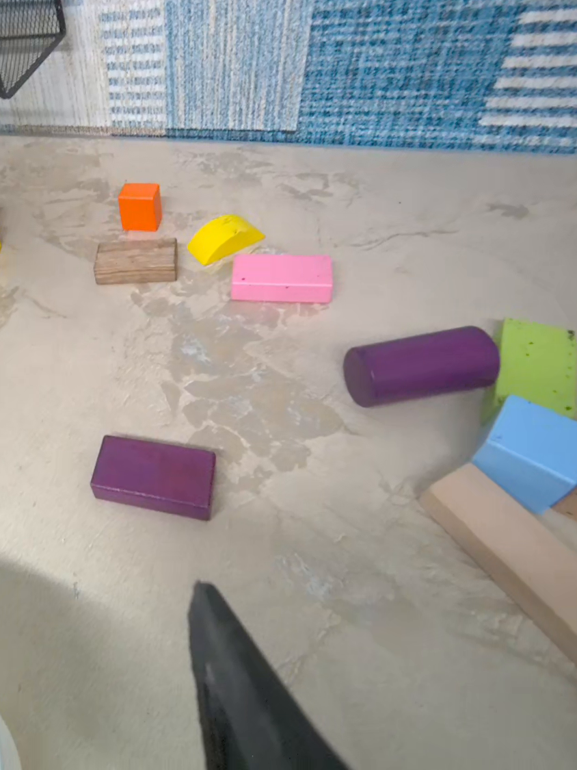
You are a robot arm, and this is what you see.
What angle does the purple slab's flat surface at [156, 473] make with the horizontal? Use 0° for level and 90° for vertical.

1°

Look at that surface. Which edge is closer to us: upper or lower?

lower

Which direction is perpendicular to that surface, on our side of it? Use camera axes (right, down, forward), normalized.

(0.13, -0.60, -0.79)

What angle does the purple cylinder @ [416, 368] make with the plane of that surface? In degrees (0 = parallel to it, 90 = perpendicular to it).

1°

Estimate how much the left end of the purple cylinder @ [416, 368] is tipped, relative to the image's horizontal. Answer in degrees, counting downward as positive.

11

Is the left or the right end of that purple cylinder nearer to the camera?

left

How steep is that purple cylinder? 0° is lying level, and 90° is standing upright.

1°

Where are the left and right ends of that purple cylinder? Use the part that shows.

[345, 382] and [499, 351]

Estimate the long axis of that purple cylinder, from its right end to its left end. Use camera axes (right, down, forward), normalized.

(-0.94, 0.20, -0.29)

